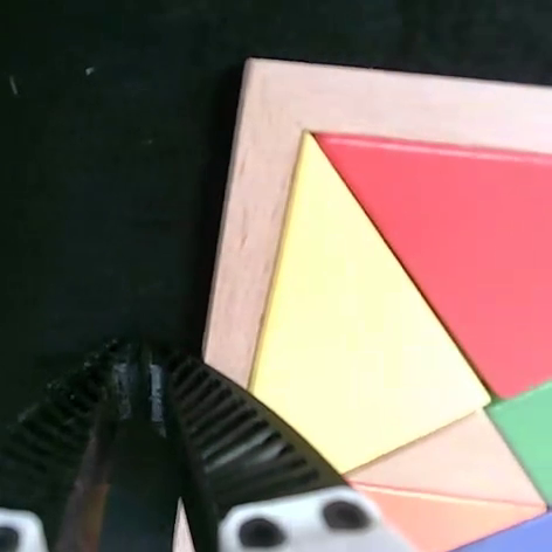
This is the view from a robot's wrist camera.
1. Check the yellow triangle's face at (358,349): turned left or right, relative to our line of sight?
Right
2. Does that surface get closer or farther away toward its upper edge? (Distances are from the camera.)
Closer
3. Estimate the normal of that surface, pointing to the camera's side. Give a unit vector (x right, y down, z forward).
(0.18, 0.46, -0.87)
